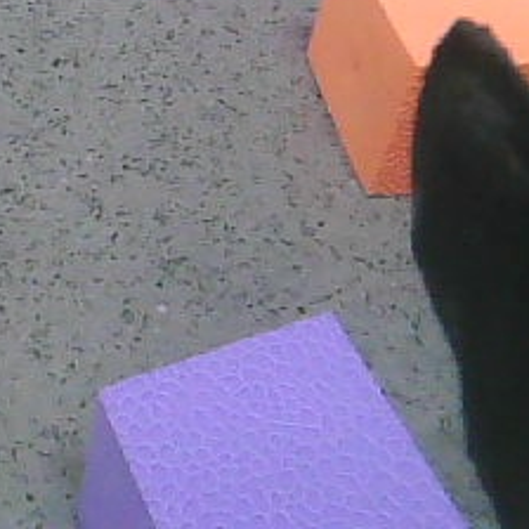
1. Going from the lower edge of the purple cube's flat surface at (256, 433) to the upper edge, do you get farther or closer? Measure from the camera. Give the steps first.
Normal (right, down, forward): x=0.18, y=-0.57, z=-0.80
Result: Farther
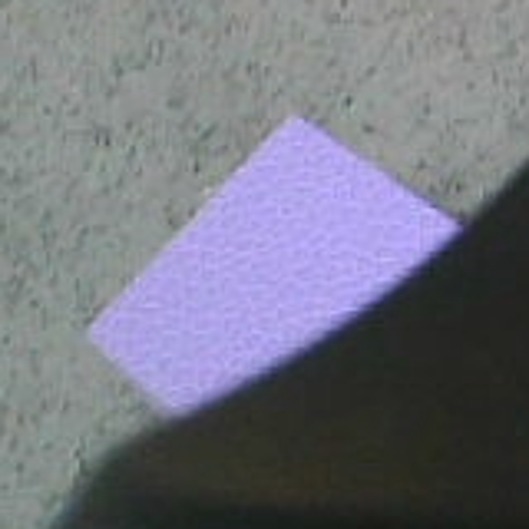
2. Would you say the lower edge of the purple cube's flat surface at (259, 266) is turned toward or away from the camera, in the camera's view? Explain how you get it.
Normal (right, down, forward): x=-0.34, y=-0.43, z=-0.83
Result: Toward
